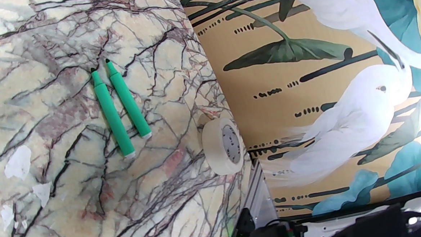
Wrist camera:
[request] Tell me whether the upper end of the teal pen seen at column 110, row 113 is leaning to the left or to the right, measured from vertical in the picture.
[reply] left
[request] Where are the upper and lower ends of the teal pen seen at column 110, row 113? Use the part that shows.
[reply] column 92, row 68 and column 131, row 157
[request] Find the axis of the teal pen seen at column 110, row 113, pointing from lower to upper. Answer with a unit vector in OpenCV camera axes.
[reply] x=-0.38, y=-0.92, z=-0.13
